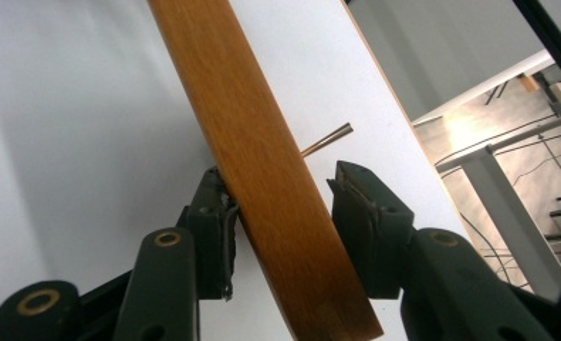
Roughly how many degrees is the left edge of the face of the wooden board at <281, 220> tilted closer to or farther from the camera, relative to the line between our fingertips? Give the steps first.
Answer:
Normal (right, down, forward): [0.10, -0.22, -0.97]
Line between the fingertips: [1.00, 0.01, 0.07]
Result: 2° closer to the camera
